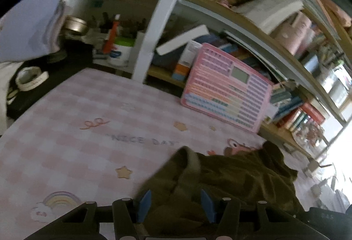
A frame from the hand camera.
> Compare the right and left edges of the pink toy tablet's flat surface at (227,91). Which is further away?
Right.
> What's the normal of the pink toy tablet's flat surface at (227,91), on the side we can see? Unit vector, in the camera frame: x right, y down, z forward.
(0.19, 0.17, -0.97)
